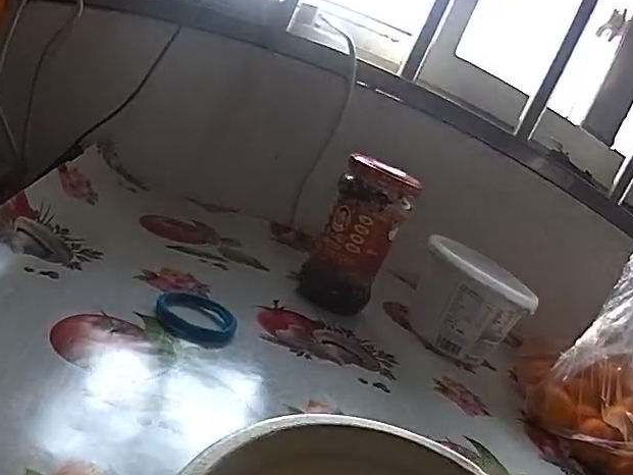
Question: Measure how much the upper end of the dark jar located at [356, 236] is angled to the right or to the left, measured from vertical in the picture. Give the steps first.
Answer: Ends: upper [387, 164]; lower [325, 310]
Result: Right by 23 degrees.

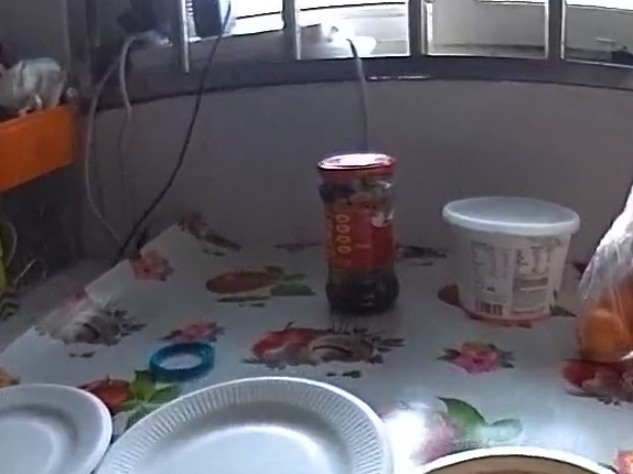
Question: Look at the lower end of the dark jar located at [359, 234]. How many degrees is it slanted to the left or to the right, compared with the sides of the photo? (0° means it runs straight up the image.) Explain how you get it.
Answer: Ends: lower [365, 314]; upper [354, 153]
Result: Right by 4 degrees.

